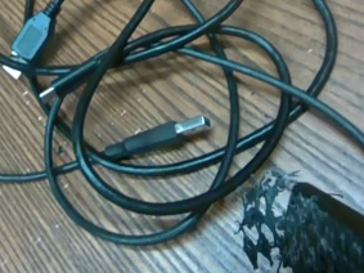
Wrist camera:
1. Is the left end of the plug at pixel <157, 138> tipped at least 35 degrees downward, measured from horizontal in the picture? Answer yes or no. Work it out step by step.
Ends: left <105, 155>; right <209, 120>
Result: No
